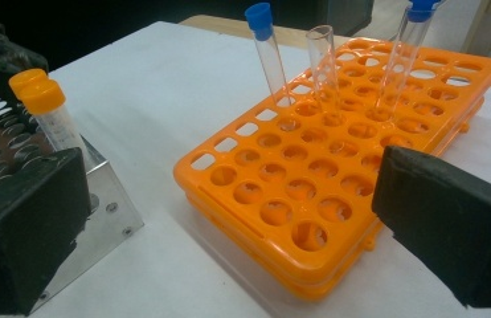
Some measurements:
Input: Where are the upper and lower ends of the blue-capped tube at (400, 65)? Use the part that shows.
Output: (424, 0) and (380, 120)
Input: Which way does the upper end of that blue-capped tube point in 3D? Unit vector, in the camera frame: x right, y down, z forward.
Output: [-0.05, -0.69, -0.72]
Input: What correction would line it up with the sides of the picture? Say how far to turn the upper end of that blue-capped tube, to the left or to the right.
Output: turn it 20 degrees left
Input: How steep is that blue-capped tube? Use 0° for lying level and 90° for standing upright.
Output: 86 degrees
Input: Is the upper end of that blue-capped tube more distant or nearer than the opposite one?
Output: nearer
